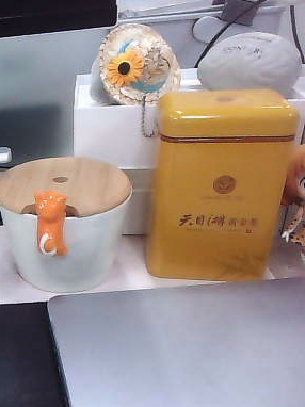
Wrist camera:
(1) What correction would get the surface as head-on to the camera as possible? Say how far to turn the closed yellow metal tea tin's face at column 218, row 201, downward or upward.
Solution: turn it up by 26°
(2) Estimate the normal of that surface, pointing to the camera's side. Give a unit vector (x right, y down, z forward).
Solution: x=0.06, y=0.44, z=-0.90
